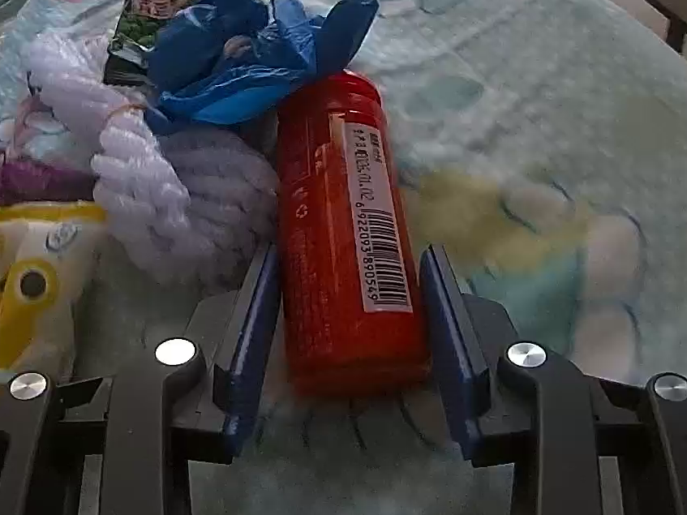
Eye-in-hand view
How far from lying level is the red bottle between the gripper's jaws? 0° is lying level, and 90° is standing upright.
2 degrees.
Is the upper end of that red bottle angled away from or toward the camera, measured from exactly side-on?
Away from the camera.
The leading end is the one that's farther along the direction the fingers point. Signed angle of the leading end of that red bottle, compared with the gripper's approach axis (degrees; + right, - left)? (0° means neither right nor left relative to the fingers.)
-6
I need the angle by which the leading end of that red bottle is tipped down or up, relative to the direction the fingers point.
Up by 34 degrees.
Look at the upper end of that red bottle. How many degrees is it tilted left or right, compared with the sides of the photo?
Left by 5 degrees.
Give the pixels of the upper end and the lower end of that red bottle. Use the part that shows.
330,74 and 358,395
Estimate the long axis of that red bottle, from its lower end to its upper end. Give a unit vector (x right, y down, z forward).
x=-0.08, y=-0.89, z=0.45
